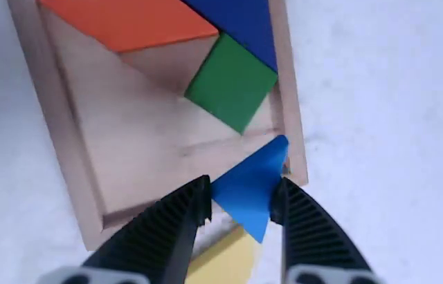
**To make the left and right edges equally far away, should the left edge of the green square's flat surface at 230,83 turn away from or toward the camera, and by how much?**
Turn it away from the camera by 17 degrees.

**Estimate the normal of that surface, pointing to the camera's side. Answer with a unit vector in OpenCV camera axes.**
[0.27, 0.23, -0.93]

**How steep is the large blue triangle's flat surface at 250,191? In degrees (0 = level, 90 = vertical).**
15 degrees.

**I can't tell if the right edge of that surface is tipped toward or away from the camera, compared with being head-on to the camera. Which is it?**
Away.

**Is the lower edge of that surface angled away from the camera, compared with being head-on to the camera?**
Yes.

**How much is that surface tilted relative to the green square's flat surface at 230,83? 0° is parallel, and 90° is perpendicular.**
14 degrees.

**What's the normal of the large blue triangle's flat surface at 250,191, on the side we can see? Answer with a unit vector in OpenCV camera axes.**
[0.07, 0.38, -0.92]

